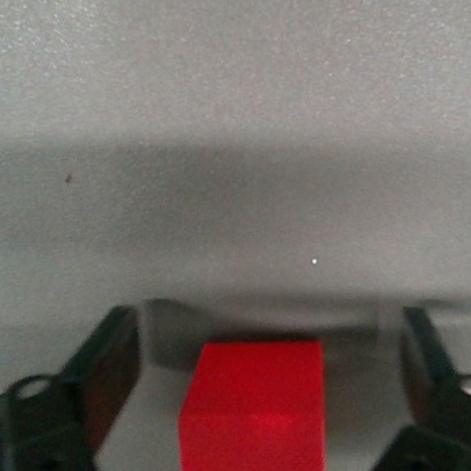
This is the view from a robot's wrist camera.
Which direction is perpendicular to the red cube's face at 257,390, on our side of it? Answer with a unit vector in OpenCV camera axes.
(-0.06, -0.94, -0.34)

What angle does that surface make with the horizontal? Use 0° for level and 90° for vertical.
86 degrees.

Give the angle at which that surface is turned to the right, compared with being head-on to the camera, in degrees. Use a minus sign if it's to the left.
-5

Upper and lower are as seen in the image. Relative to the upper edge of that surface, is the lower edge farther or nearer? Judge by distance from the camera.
Nearer.

